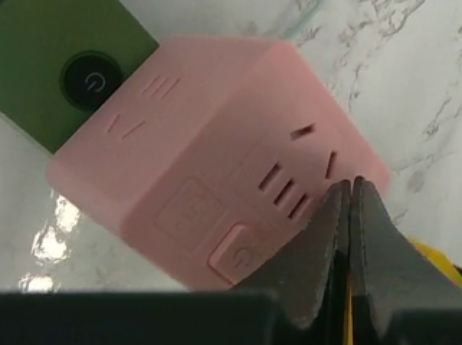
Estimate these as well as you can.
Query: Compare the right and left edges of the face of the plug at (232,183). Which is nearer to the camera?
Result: the left edge
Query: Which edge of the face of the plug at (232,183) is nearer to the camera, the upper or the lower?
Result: the upper edge
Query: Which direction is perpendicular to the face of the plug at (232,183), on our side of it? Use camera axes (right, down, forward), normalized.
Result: [0.49, 0.24, -0.84]
